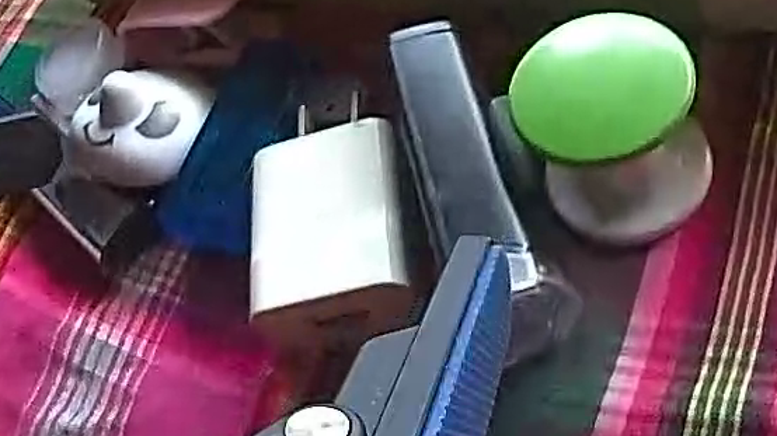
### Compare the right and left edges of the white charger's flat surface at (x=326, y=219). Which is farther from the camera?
The left edge

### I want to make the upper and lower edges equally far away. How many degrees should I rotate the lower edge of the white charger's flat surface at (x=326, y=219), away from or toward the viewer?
Turn it away from the viewer by 35 degrees

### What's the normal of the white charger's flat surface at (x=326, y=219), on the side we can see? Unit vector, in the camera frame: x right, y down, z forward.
x=-0.36, y=-0.52, z=-0.77

